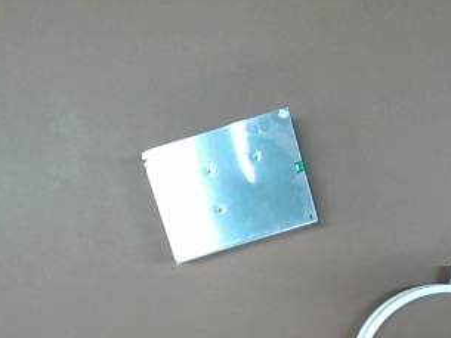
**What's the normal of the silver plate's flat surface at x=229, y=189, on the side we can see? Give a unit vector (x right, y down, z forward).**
x=-0.04, y=-0.08, z=-1.00

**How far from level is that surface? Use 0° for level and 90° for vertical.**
1°

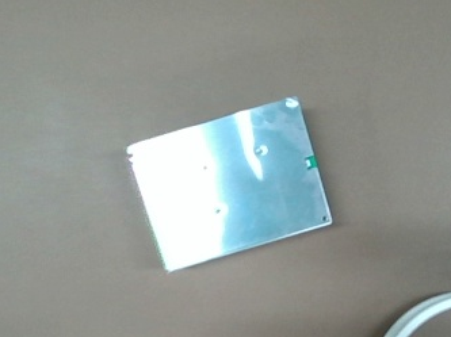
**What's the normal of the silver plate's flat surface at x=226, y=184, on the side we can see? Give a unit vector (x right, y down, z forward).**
x=-0.05, y=-0.05, z=-1.00

